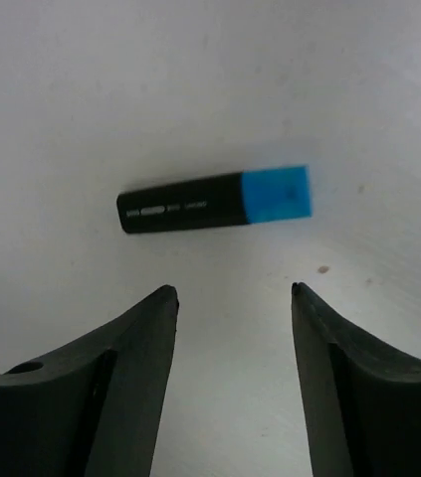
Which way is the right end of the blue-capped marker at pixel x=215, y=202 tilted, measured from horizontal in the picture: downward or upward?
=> Upward.
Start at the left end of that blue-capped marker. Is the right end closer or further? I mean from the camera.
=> Closer.
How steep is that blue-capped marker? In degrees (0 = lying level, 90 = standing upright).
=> 2°.
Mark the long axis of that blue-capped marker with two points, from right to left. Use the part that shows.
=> x=309, y=189 and x=119, y=216
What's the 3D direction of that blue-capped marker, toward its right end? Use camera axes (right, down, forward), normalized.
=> [0.93, -0.11, -0.36]
